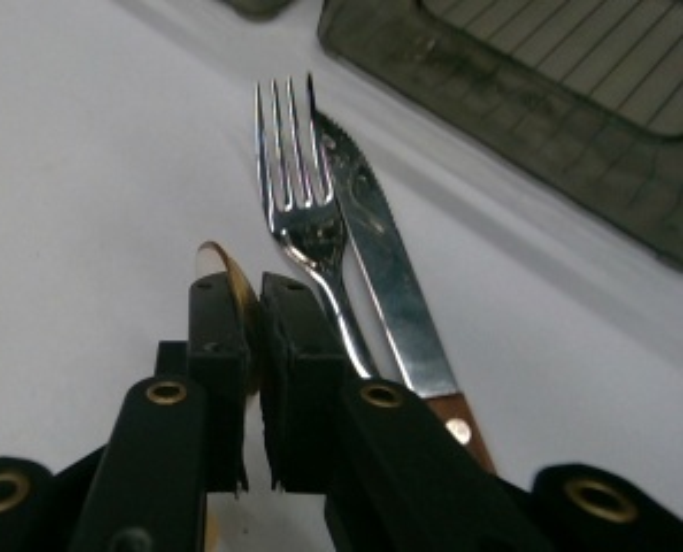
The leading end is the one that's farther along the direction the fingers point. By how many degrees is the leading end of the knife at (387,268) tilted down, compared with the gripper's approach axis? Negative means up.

-43

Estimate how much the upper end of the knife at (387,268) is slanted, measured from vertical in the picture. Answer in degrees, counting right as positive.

-22

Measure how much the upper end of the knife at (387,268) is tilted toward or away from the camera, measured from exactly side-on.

28 deg away

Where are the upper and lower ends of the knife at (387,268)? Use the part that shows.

(308,79) and (471,475)

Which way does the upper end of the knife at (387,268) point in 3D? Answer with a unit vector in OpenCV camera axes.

x=-0.30, y=-0.86, z=0.41

